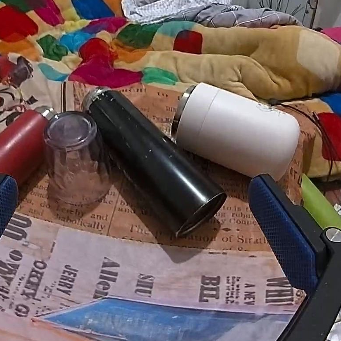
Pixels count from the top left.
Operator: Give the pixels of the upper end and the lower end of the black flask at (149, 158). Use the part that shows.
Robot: (95, 90) and (204, 224)
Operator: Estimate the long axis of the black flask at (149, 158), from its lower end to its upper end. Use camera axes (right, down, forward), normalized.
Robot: (-0.59, -0.69, 0.42)
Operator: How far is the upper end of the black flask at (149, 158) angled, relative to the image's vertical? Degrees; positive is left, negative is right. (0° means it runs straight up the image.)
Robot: 39
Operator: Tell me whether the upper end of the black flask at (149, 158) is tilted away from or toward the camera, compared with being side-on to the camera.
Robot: Away.
